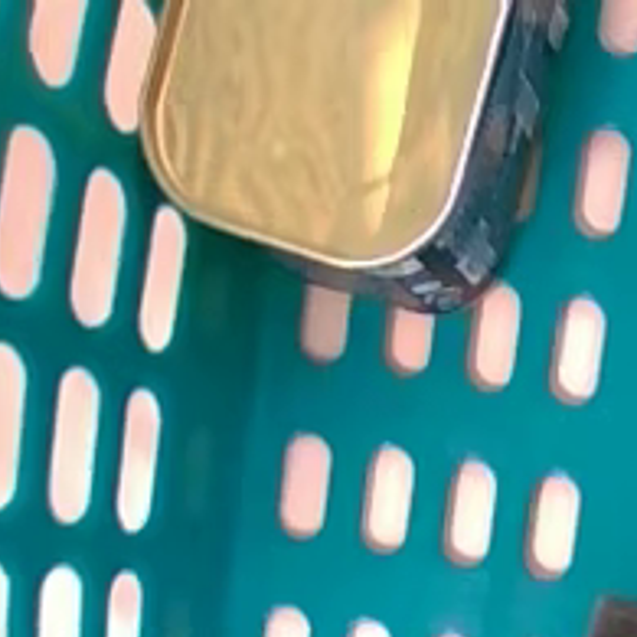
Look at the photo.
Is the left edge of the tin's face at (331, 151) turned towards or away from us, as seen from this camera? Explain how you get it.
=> Normal (right, down, forward): [-0.32, -0.21, -0.93]
Result: Away from us.
